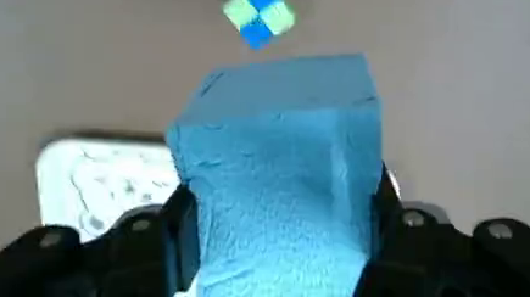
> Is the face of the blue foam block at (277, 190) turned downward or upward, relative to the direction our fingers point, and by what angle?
4 degrees up
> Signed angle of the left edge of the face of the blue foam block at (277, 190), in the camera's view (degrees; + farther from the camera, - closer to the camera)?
6
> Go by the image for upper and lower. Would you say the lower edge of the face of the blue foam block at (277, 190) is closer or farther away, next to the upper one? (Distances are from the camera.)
farther away
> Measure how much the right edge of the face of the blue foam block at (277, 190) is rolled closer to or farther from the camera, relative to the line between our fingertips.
1 degree closer
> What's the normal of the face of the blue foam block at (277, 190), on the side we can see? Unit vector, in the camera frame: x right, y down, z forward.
[-0.13, 0.33, -0.94]
